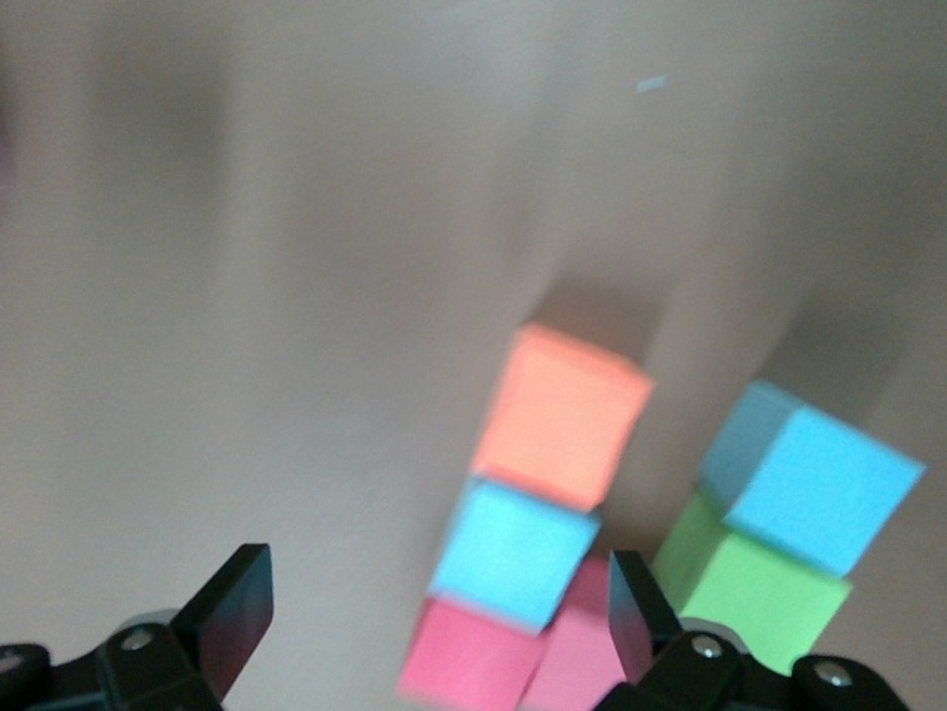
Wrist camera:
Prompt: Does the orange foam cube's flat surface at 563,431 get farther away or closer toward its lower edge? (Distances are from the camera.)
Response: Farther away

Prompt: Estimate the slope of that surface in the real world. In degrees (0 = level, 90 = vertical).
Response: 1 degree

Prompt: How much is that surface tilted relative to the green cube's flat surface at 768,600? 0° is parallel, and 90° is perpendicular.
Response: 2 degrees

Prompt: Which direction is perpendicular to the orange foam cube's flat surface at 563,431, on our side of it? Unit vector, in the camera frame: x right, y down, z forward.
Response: x=-0.09, y=0.18, z=-0.98

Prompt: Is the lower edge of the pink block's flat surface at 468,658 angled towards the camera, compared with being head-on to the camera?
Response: No

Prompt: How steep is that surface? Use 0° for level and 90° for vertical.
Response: 1 degree

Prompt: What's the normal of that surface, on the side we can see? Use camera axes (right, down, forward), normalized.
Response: x=-0.07, y=0.21, z=-0.98

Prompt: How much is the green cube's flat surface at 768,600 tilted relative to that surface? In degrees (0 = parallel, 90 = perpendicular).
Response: 4 degrees

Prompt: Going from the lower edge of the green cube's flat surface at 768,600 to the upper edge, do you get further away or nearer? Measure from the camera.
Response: Nearer

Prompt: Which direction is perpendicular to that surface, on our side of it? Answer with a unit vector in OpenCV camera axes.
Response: x=-0.13, y=0.18, z=-0.98

